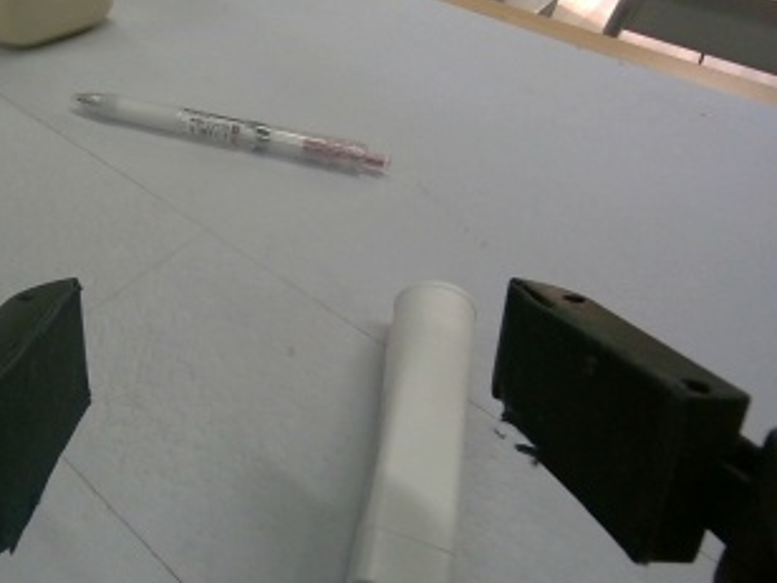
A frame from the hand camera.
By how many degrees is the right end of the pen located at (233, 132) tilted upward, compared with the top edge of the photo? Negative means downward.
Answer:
-11
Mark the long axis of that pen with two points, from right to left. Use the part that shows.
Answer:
(388, 162) and (73, 101)
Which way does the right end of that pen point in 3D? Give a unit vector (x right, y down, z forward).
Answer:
x=0.96, y=0.22, z=0.17
